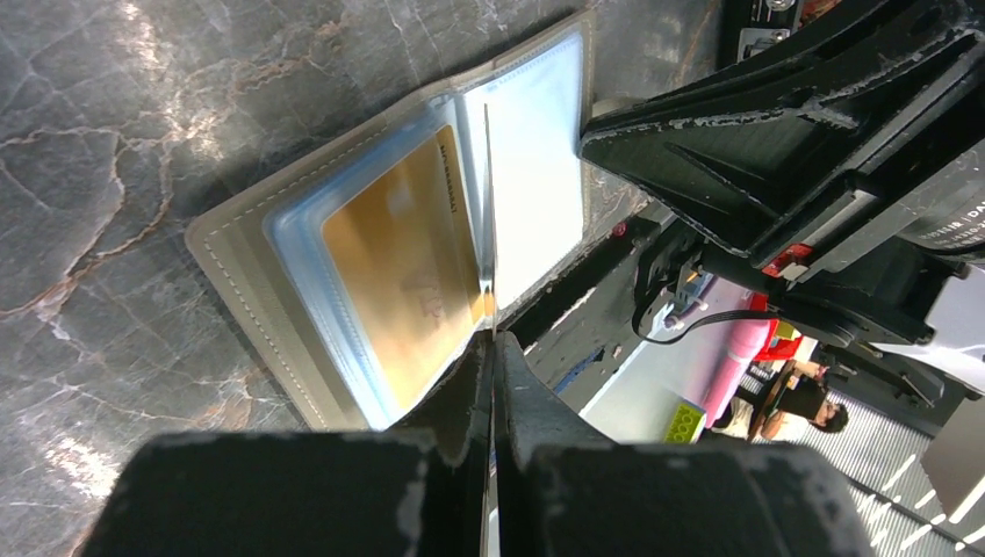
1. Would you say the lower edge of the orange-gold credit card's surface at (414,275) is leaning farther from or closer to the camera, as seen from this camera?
farther
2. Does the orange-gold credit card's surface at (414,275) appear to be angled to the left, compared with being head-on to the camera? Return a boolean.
false
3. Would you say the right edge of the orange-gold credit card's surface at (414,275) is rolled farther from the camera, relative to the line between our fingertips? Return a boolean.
true
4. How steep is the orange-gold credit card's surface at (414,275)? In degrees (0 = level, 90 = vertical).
4 deg
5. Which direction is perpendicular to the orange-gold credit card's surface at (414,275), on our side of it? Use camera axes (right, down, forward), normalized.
x=0.74, y=0.34, z=-0.57
